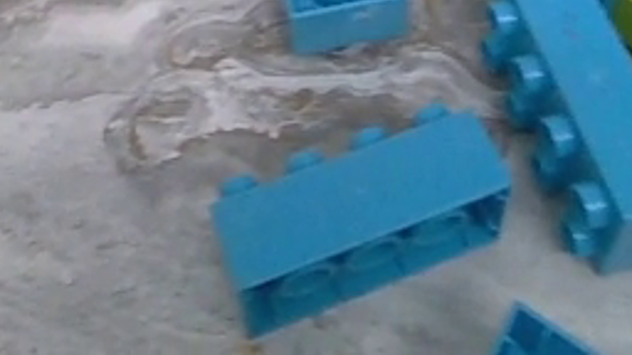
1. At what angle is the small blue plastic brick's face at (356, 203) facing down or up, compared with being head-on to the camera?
23 degrees up.
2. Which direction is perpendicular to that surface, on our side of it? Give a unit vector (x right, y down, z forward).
x=-0.02, y=-0.41, z=-0.91
